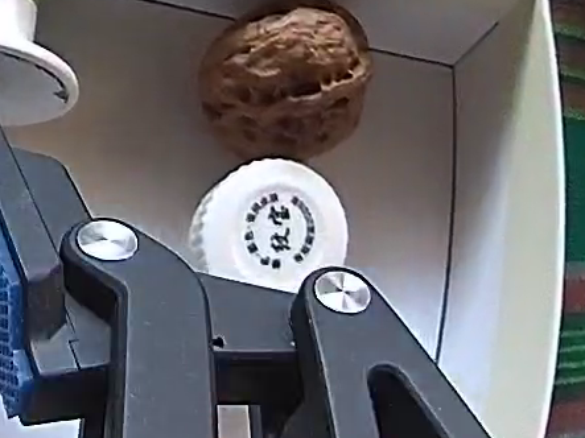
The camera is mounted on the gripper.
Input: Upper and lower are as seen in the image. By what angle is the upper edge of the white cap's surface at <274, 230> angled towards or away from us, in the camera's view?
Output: away by 14°
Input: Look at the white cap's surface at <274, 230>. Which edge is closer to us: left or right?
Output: left
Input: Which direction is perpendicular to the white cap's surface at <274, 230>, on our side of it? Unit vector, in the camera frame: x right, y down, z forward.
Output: x=0.38, y=-0.23, z=-0.89
